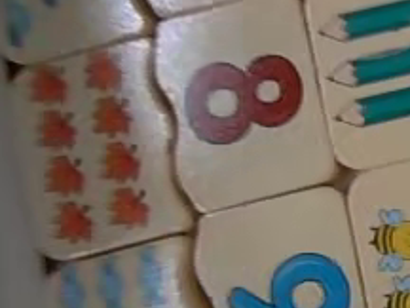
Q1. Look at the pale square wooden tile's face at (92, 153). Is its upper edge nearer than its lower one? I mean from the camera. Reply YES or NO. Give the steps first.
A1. Normal (right, down, forward): x=-0.54, y=-0.13, z=-0.83
Result: NO

